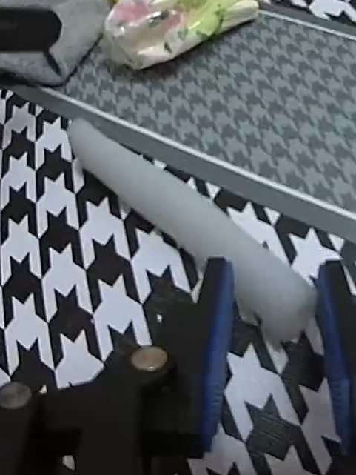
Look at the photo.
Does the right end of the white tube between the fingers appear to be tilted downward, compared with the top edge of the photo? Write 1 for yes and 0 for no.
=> 1
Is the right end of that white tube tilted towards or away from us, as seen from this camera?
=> towards
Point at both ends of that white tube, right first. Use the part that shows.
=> (316,313) and (69,126)
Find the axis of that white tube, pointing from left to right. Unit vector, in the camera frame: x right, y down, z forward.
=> [0.68, 0.53, -0.50]
